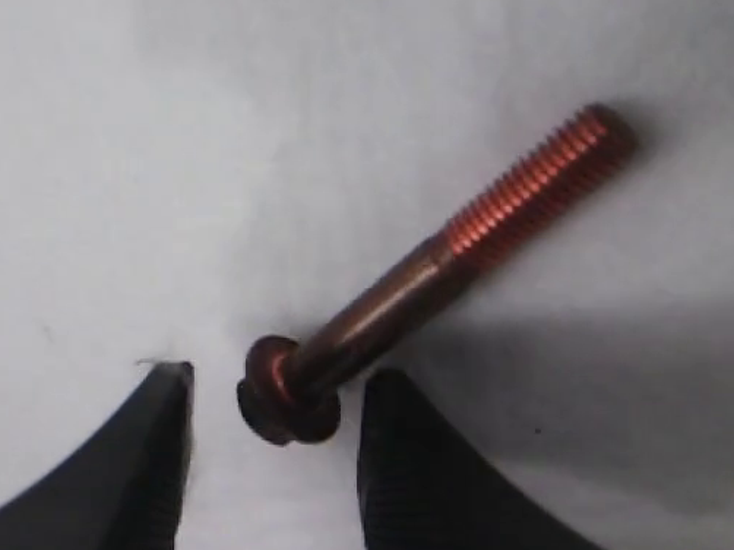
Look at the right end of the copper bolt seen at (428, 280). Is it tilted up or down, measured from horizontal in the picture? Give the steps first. Ends: right (625, 122); left (250, 426)
Result: up
